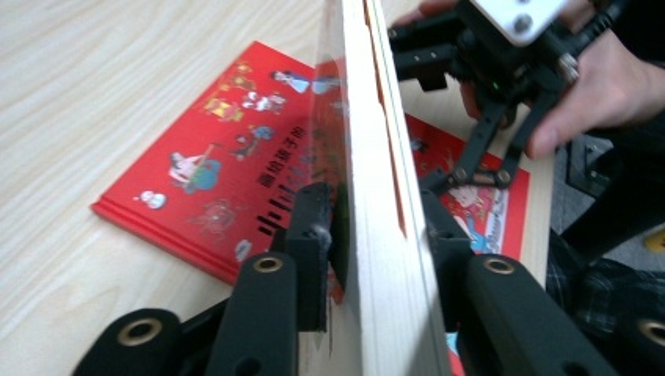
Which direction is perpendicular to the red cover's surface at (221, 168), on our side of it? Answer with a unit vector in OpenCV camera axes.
x=0.21, y=-0.49, z=-0.85

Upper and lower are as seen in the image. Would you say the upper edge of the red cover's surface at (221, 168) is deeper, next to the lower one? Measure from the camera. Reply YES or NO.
YES

